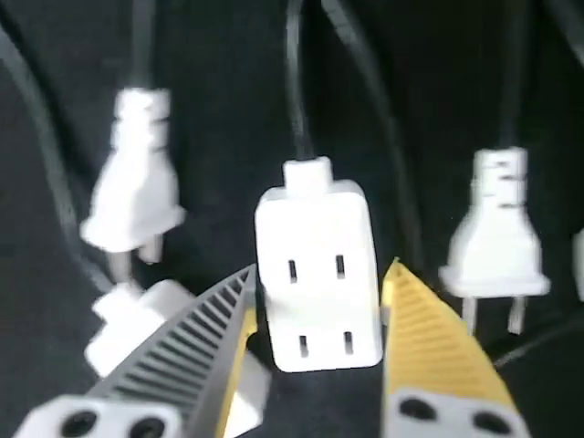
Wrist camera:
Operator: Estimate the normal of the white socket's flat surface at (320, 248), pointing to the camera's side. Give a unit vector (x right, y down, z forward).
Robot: (-0.05, 0.13, -0.99)
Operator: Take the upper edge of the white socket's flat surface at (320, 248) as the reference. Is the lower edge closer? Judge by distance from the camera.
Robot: No
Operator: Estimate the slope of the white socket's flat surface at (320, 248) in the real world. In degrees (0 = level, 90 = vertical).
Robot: 9°
